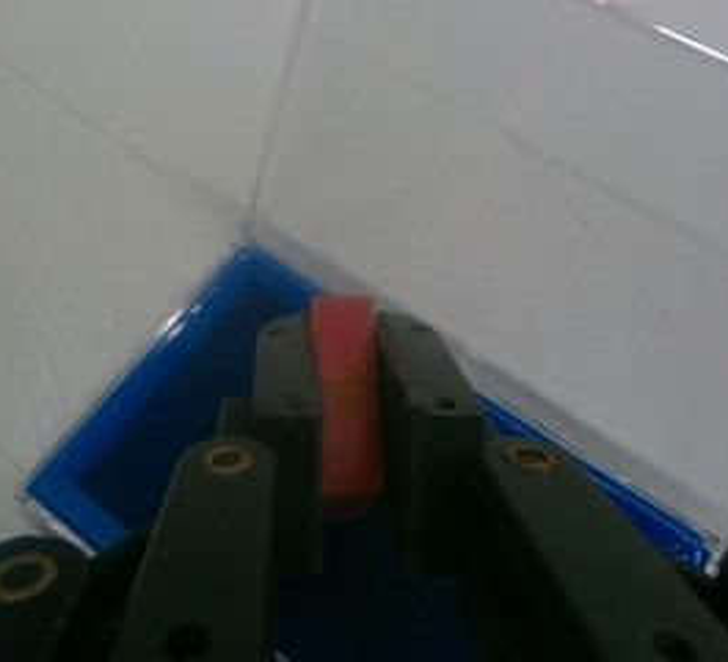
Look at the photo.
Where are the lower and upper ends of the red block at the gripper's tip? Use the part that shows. (358, 511) and (343, 295)
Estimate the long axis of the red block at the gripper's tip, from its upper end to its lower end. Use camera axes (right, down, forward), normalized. [0.08, 0.85, -0.52]
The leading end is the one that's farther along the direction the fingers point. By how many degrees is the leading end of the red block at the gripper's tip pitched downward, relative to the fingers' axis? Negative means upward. -40
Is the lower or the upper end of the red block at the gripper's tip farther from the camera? The upper end
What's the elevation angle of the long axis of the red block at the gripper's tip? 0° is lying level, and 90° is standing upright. 8 degrees
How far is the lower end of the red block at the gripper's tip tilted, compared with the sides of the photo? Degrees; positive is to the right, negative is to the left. 4
